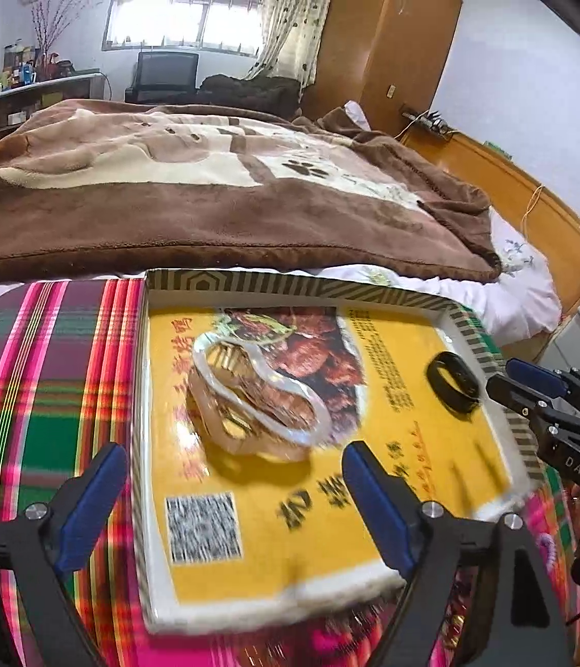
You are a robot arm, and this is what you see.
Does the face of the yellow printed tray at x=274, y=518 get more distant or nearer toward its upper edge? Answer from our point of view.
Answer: more distant
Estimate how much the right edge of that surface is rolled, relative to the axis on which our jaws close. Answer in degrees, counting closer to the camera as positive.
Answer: -9
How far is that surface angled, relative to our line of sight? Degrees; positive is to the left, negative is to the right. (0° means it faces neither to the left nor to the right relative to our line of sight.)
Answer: -16
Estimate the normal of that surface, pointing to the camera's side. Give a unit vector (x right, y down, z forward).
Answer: x=0.29, y=-0.66, z=-0.69
